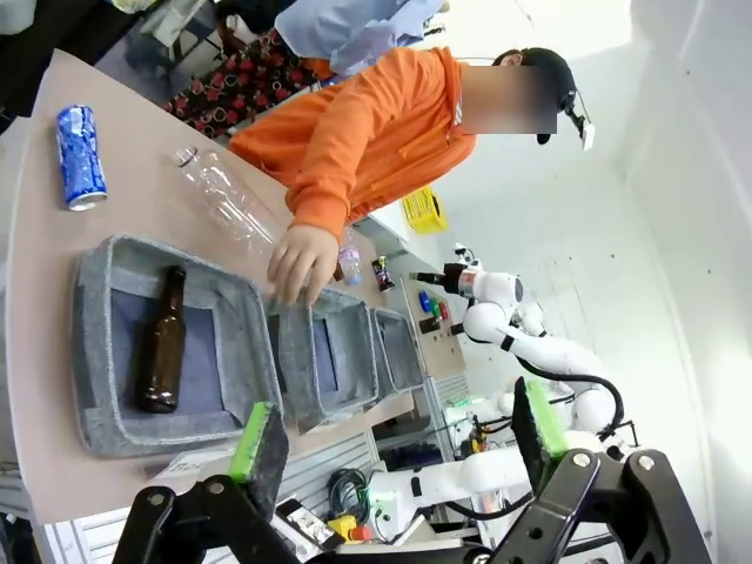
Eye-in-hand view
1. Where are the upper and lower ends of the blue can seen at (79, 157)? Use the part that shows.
(76, 105) and (86, 209)
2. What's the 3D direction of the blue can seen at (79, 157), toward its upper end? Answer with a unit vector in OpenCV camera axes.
(-0.29, -0.96, 0.01)
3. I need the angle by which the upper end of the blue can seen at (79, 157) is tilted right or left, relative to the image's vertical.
5° left
